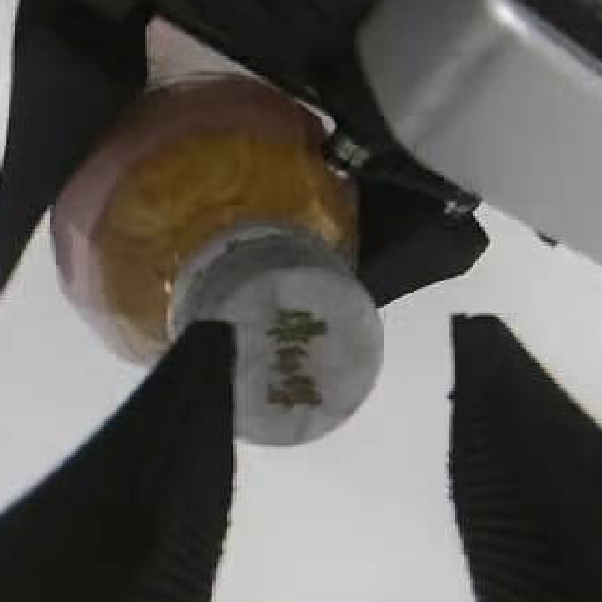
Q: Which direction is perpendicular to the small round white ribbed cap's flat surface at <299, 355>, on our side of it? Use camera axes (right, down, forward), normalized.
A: x=0.28, y=0.35, z=-0.89
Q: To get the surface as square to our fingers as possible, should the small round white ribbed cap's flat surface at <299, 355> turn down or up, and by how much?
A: Turn it 9 degrees down.
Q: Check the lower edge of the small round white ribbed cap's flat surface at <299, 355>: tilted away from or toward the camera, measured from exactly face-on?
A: Away.
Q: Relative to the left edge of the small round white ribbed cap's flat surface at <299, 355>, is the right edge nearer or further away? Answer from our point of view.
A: Further away.
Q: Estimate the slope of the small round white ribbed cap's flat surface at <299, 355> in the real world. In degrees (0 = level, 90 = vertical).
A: 4 degrees.
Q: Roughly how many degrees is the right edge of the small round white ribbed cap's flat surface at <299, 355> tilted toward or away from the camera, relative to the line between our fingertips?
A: 18 degrees away.
